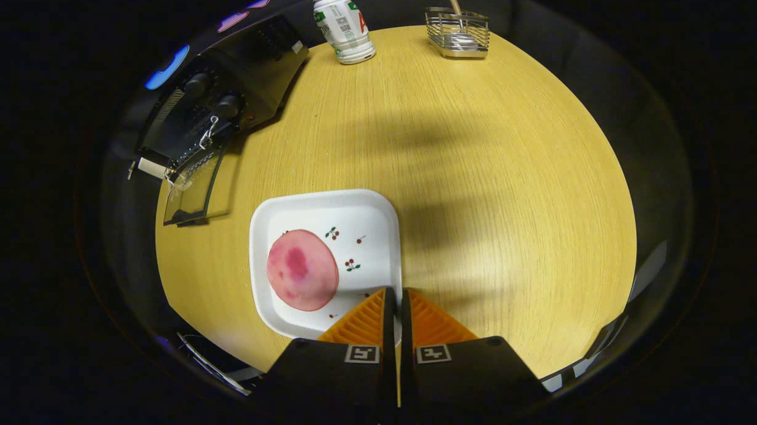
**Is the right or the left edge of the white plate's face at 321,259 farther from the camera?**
The left edge.

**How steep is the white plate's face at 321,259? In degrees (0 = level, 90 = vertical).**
2°.

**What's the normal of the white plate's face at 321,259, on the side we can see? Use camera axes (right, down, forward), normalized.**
x=-0.23, y=-0.19, z=-0.95

